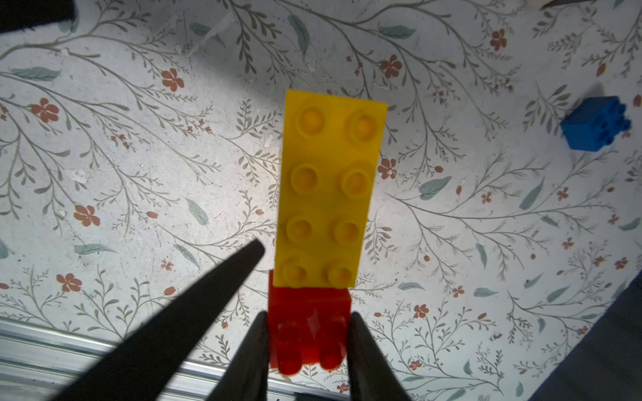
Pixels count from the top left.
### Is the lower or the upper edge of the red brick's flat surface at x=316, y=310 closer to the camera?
Upper

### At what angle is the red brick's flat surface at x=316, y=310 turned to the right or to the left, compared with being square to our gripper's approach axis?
Right by 14°

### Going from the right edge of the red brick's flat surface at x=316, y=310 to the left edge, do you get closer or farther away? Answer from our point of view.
Closer

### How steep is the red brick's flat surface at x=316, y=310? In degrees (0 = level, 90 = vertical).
12°

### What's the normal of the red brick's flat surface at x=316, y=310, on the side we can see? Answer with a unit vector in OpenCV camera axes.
x=0.26, y=0.14, z=-0.96

